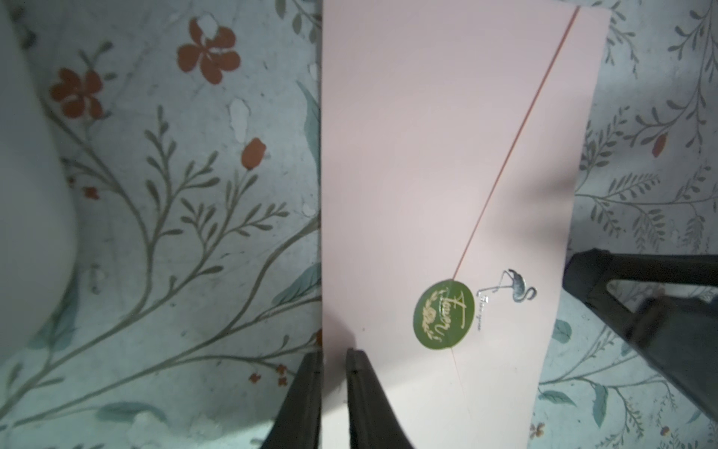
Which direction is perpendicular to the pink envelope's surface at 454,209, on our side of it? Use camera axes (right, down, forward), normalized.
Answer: (0.31, 0.17, -0.94)
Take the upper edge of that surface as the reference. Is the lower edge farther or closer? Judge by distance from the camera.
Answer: farther
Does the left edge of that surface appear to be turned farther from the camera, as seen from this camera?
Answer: no
